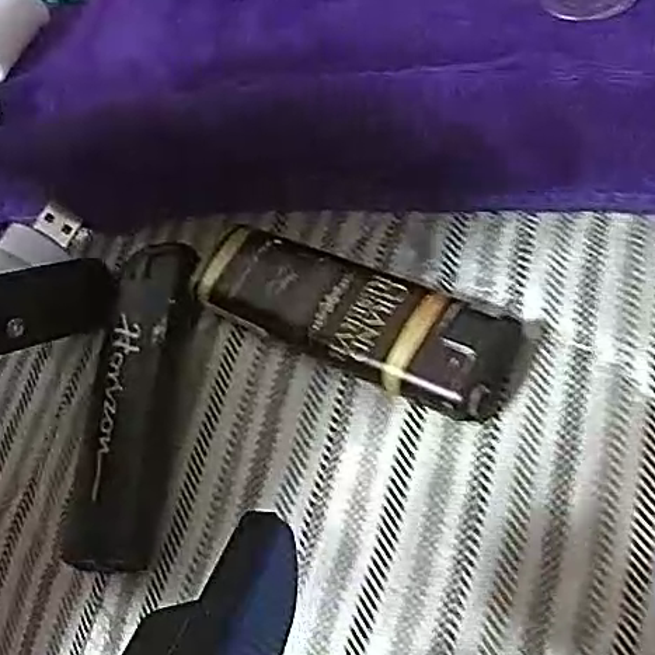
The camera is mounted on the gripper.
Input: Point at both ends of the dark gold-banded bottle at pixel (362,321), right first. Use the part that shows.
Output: (520,385) and (204,256)
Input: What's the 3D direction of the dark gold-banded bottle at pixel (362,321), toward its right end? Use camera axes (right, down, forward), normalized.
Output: x=0.75, y=0.32, z=-0.58
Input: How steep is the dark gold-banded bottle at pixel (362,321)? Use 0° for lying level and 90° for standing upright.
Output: 1 degree
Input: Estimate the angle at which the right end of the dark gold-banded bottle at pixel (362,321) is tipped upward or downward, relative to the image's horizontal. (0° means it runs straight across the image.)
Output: 22 degrees downward
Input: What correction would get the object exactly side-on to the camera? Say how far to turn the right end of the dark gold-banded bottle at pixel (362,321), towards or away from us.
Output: turn it 35 degrees away from us
